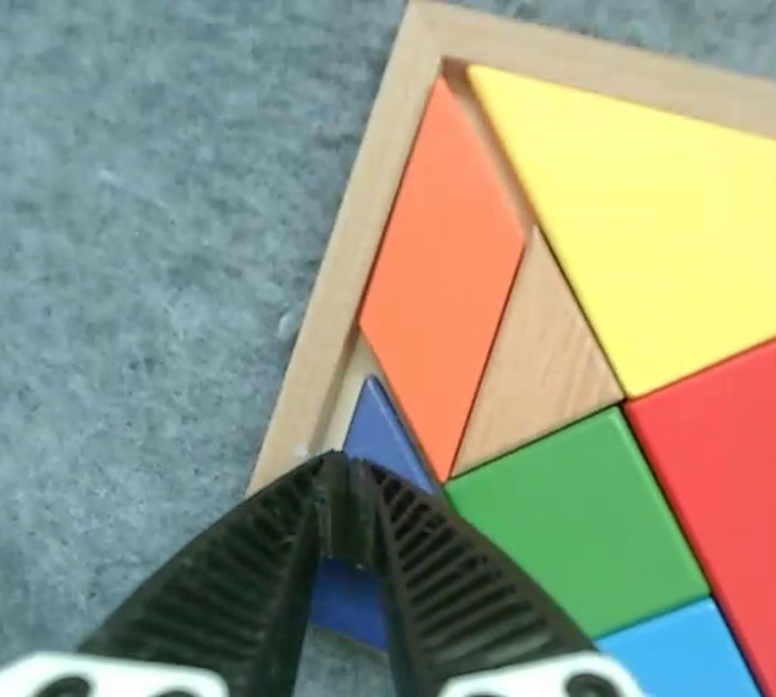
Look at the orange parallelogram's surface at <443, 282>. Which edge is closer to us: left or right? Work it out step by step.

Normal (right, down, forward): (-0.23, -0.02, -0.97)
Result: Right

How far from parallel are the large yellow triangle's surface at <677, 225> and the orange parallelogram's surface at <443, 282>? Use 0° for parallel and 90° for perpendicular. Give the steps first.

Normal (right, down, forward): (-0.24, -0.02, -0.97)
Other normal: (-0.23, -0.02, -0.97)
Result: 1°

